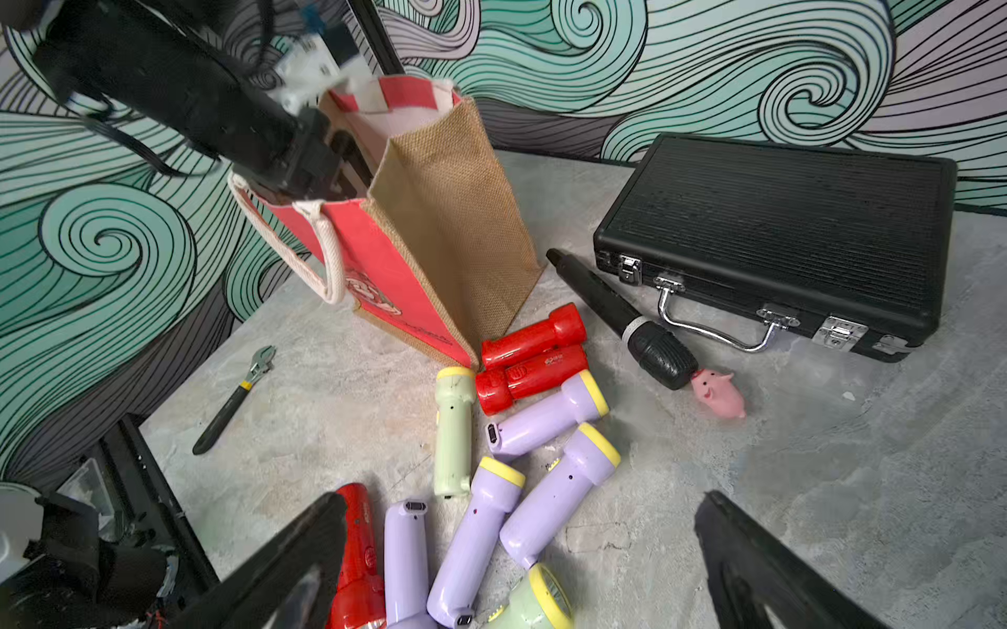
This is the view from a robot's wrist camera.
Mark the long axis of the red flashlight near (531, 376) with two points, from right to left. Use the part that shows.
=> (584, 353) and (478, 399)
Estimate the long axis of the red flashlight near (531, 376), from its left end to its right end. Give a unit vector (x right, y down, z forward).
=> [0.91, -0.39, -0.12]
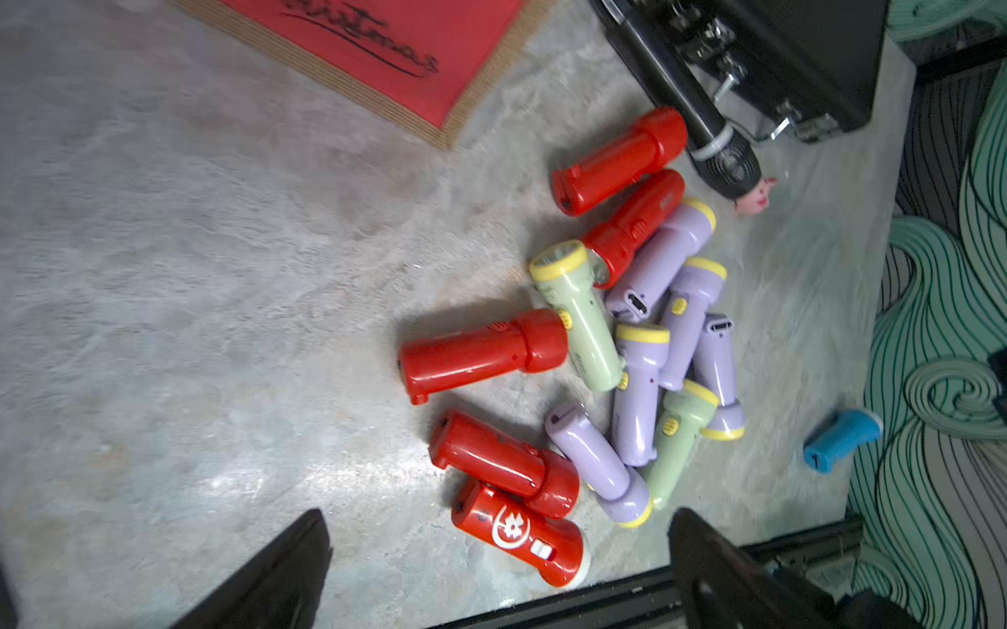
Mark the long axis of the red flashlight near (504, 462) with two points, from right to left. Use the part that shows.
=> (576, 501) and (437, 426)
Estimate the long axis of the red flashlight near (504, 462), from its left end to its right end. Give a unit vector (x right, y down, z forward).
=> [0.77, 0.53, 0.35]
